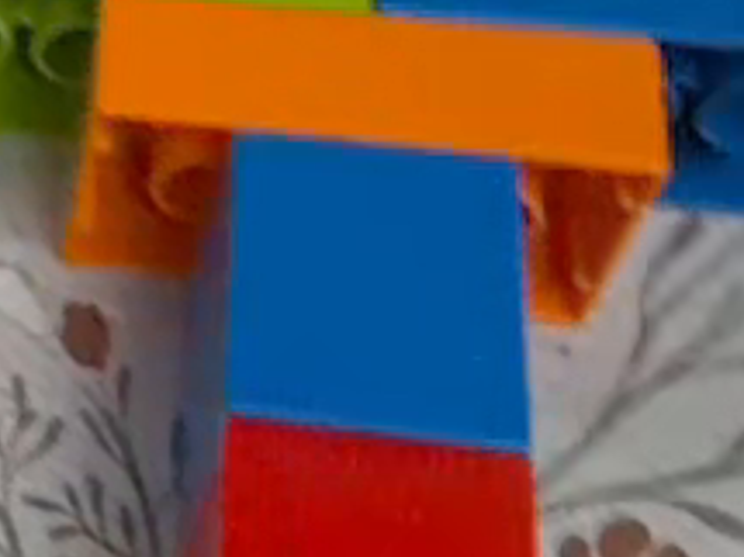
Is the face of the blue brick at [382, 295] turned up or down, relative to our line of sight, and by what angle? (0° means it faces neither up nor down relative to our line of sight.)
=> 34° up
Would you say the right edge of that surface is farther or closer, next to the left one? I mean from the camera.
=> farther
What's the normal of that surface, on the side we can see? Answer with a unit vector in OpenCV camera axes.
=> x=0.21, y=-0.55, z=-0.81
